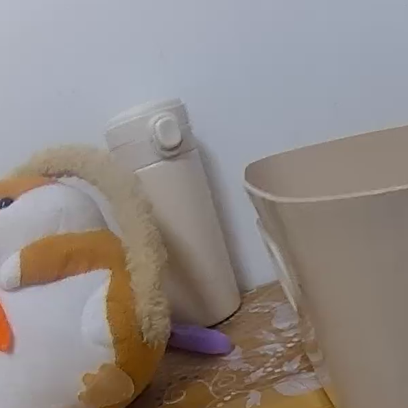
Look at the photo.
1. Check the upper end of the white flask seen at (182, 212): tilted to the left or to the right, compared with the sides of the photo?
left
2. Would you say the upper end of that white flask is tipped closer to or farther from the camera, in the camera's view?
closer
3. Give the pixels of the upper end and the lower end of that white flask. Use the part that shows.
(146, 103) and (222, 322)
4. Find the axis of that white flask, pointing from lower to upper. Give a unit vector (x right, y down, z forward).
(-0.32, -0.93, -0.19)
